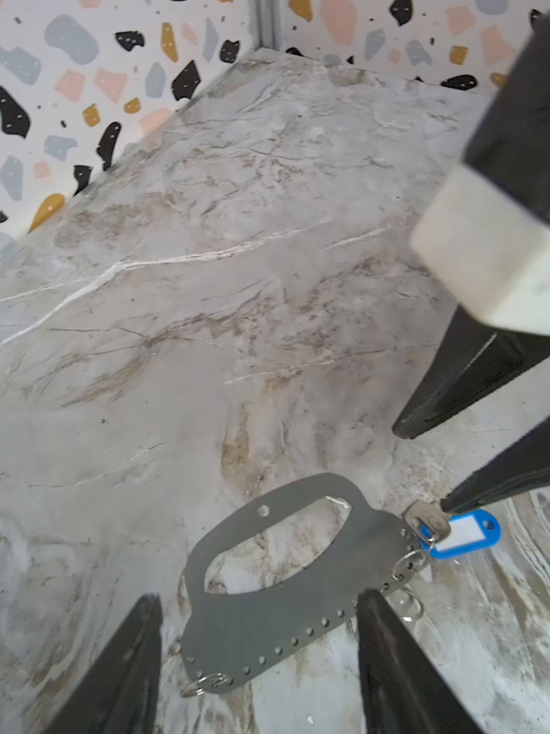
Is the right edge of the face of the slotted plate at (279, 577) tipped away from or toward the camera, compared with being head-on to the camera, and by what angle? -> 3° toward.
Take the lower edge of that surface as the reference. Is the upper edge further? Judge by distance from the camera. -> Yep.
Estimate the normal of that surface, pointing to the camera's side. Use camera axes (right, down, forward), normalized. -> (-0.07, -0.56, -0.83)
